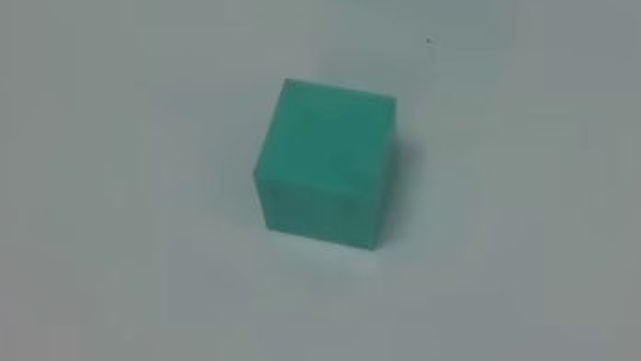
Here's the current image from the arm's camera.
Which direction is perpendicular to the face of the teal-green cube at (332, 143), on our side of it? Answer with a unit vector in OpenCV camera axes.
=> (-0.07, -0.45, -0.89)
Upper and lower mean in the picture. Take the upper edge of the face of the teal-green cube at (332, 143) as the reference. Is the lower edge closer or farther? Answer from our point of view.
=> closer
